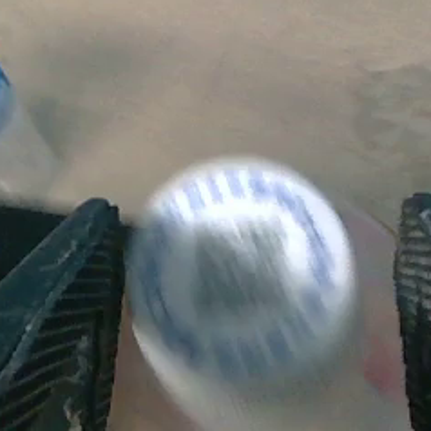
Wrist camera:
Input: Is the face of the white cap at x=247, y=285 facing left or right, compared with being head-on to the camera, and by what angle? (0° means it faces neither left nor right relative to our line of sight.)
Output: 10° left.
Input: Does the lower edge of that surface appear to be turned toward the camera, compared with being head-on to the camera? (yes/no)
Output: Yes.
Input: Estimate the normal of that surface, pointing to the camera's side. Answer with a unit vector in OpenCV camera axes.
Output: [-0.20, -0.34, -0.92]
